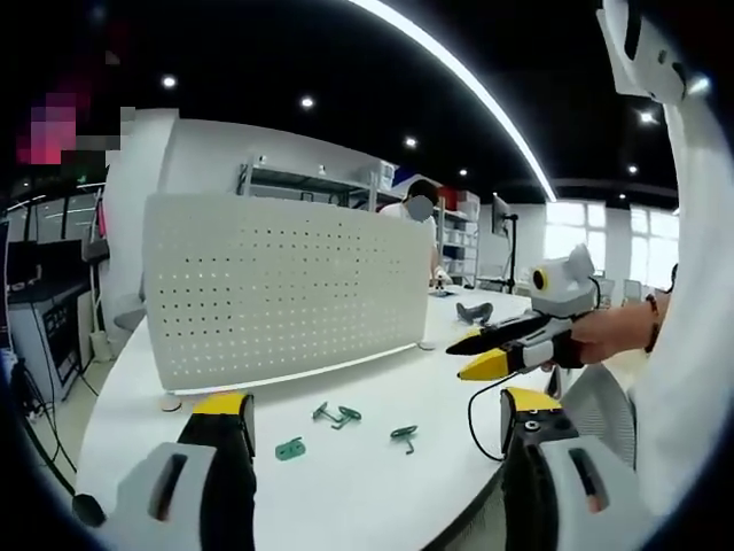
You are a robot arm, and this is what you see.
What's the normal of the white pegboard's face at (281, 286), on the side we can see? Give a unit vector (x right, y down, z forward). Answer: [0.61, 0.12, -0.79]
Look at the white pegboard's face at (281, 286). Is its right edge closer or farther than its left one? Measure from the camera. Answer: Farther
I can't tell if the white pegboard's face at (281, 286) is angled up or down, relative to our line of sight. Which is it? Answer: Down
